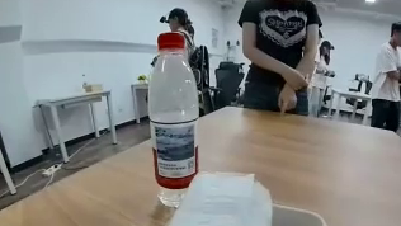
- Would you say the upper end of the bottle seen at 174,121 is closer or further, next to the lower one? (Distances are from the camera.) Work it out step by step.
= Ends: upper 171,32; lower 178,206
Axis, lower to upper (right, down, forward): [-0.01, -1.00, -0.08]
Result: closer
